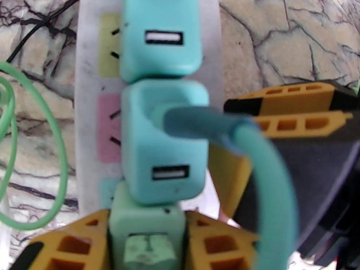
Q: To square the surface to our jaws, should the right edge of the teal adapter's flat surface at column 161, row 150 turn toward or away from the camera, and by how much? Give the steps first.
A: Normal (right, down, forward): x=0.26, y=0.15, z=-0.95
Line between the fingertips: x=0.98, y=-0.01, z=0.18
Result: Turn it toward the camera by 5 degrees
